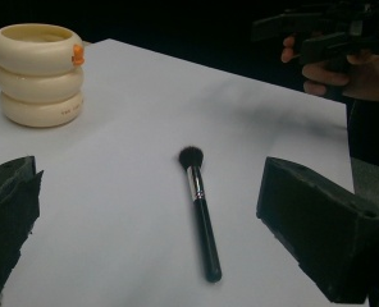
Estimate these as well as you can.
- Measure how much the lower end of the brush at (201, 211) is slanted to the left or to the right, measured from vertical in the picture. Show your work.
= Ends: lower (214, 282); upper (188, 147)
Result: right by 11 degrees
